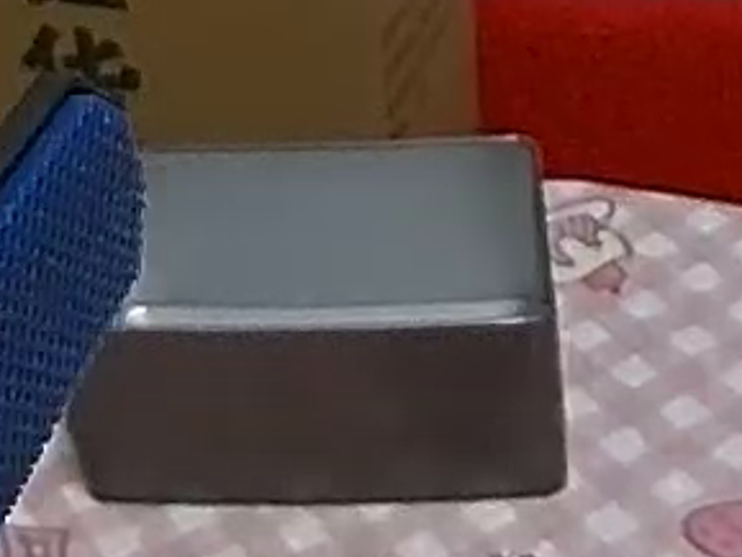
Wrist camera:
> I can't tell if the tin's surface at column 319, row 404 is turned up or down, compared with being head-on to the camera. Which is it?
Down.
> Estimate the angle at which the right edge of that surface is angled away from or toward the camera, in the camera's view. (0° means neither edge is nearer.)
4° toward.
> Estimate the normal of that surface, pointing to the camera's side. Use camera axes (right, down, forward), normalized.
(-0.03, 0.60, -0.80)
